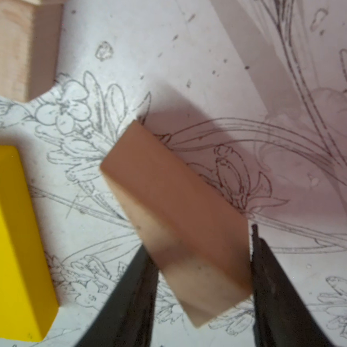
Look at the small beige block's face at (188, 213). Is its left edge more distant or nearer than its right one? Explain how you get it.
Normal (right, down, forward): [0.61, -0.55, -0.57]
Result: Nearer.
